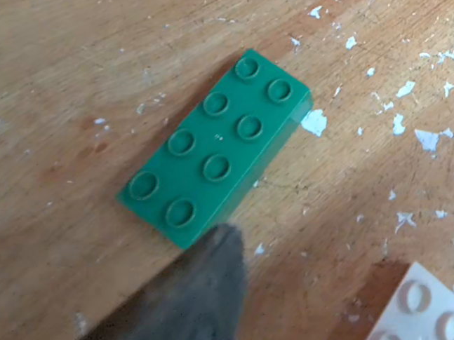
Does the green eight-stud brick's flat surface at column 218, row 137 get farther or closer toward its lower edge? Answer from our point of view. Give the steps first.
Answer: Normal (right, down, forward): [-0.23, -0.23, -0.95]
Result: Closer
